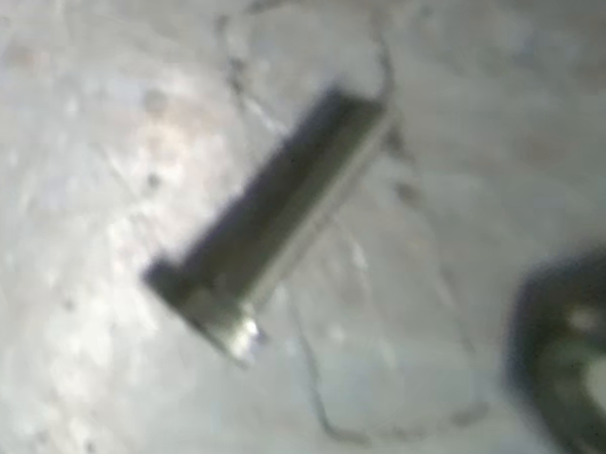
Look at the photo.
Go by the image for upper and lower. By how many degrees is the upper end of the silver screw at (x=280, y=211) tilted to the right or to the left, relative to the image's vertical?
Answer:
right by 39°
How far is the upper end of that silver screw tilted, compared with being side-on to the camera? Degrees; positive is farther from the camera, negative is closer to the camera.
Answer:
6
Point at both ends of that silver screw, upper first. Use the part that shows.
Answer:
(x=378, y=91) and (x=187, y=323)
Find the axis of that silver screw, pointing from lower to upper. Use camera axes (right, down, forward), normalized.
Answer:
[0.59, -0.80, 0.10]
